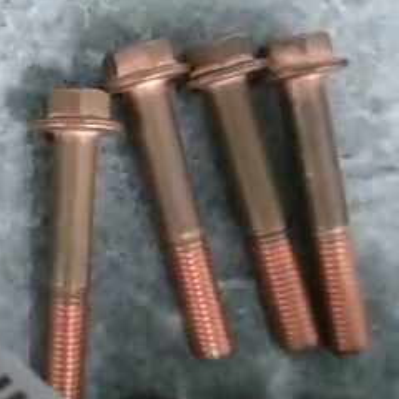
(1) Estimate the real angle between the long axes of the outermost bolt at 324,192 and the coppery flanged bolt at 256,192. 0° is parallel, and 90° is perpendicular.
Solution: 5°.
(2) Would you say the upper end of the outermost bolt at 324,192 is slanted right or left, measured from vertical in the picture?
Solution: Left.
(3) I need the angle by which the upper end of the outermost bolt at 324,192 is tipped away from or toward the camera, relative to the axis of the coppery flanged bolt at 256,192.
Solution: Away from the camera by 3°.
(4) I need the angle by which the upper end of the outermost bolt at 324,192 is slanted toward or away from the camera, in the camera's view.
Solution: Toward the camera by 4°.
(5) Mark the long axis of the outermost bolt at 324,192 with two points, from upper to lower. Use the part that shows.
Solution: 295,36 and 353,353
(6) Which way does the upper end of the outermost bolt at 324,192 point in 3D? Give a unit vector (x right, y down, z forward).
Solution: x=-0.16, y=-0.98, z=-0.06
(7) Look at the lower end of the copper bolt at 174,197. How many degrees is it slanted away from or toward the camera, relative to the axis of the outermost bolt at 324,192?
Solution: Away from the camera by 1°.
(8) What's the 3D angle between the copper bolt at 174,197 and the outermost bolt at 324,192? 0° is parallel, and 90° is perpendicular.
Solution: 3°.
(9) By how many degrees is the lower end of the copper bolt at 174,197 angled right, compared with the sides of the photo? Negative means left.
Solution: 14
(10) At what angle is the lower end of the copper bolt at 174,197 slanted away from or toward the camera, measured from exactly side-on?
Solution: Away from the camera by 4°.
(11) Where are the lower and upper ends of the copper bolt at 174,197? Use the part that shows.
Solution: 213,358 and 136,43
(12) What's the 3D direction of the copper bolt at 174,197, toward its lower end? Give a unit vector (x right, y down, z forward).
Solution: x=0.22, y=0.97, z=0.08
